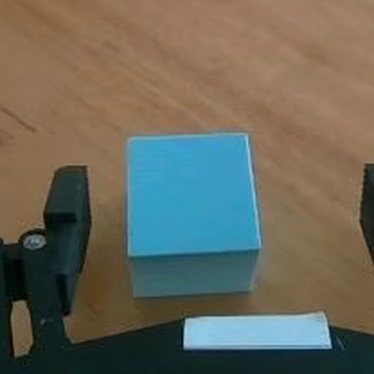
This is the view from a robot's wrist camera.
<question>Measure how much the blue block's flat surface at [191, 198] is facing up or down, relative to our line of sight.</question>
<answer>up by 24°</answer>
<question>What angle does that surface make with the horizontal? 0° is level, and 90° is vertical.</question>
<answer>1°</answer>
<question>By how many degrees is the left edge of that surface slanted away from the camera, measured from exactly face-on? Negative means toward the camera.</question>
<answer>0</answer>
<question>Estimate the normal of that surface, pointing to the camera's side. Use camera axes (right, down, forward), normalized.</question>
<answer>x=-0.01, y=-0.41, z=-0.91</answer>
